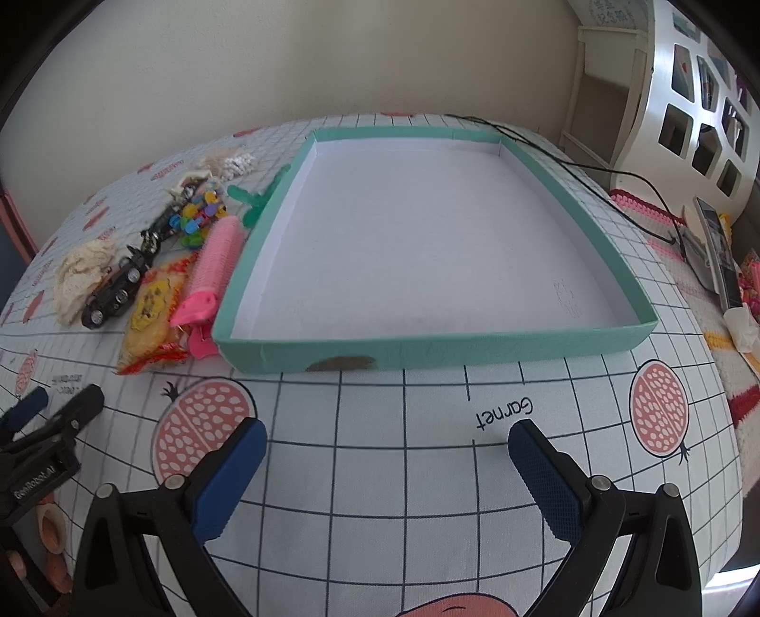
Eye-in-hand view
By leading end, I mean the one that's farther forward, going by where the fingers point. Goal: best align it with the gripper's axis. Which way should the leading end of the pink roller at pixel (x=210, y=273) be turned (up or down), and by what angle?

Turn it 37° down.

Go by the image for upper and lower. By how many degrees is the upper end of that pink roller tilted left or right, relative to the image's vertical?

21° right.

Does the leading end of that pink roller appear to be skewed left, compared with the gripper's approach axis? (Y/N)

Y

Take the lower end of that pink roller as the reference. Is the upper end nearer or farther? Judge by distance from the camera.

Farther.

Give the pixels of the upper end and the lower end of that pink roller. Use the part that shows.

(x=235, y=216) and (x=190, y=332)

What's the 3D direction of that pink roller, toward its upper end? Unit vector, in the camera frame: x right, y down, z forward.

x=-0.16, y=-0.72, z=0.68

